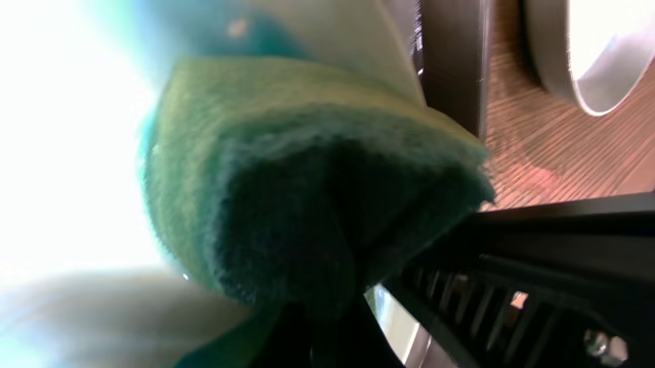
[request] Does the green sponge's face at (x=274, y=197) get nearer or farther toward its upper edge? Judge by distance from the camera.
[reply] nearer
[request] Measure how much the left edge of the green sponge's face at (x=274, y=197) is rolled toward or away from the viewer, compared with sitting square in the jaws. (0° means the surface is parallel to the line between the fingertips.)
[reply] 13° toward
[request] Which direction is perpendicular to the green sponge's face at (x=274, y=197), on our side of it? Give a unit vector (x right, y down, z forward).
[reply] x=0.23, y=0.24, z=-0.94
